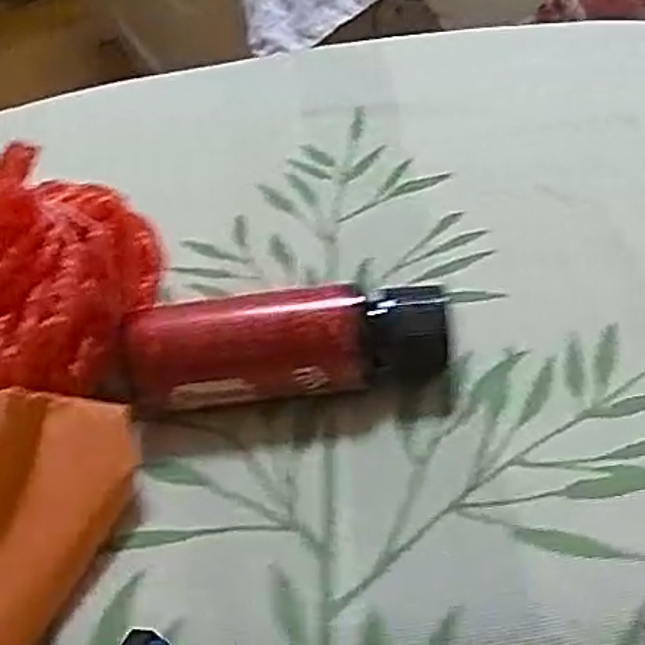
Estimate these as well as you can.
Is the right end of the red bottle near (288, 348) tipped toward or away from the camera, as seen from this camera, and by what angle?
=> Toward the camera by 4 degrees
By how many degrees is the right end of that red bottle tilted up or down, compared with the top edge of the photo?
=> Up by 6 degrees
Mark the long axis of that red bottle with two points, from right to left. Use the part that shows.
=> (450, 331) and (126, 366)
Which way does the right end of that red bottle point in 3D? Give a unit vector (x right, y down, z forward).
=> (0.99, -0.10, -0.02)
